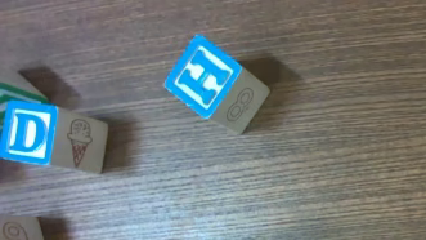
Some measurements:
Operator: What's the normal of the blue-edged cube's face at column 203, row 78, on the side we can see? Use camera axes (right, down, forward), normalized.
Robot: [-0.50, -0.24, -0.83]
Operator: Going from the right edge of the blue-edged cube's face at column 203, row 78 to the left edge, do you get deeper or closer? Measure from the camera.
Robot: deeper
